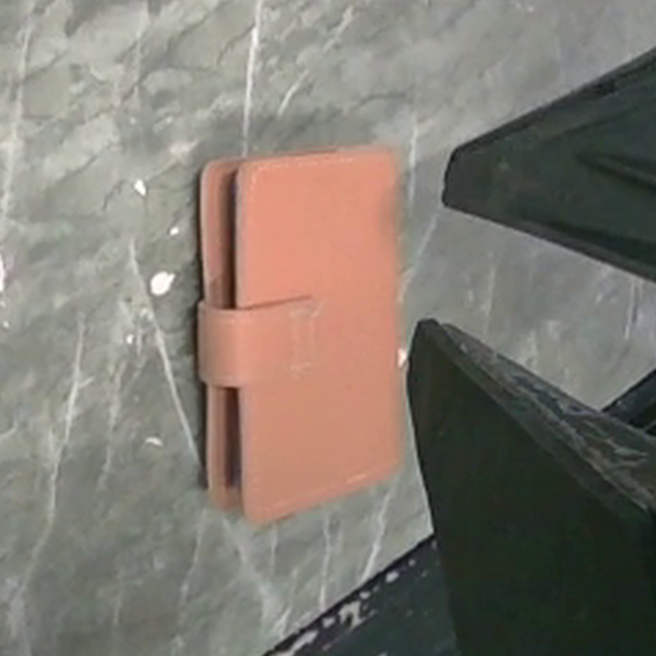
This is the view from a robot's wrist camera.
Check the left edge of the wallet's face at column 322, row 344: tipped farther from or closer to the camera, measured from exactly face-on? closer
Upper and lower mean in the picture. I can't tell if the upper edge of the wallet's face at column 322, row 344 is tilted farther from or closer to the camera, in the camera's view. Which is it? closer
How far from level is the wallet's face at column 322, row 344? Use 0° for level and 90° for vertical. 3 degrees
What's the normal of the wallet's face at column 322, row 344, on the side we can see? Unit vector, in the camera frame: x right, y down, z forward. x=0.73, y=0.16, z=-0.66
